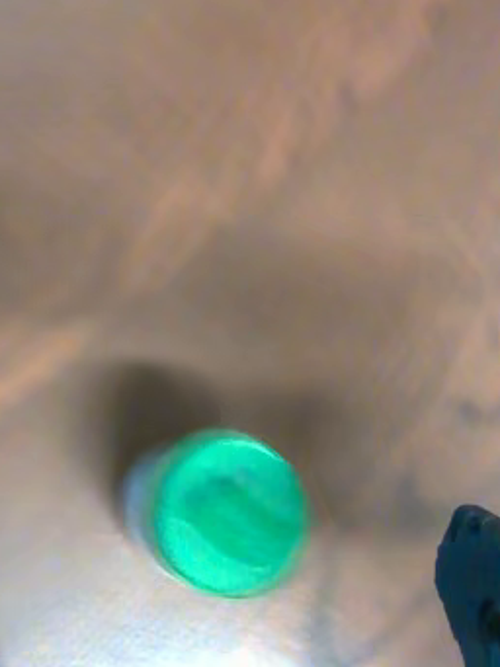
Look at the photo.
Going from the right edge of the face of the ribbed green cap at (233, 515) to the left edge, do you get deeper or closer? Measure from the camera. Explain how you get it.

Normal (right, down, forward): (0.34, -0.24, -0.91)
Result: closer

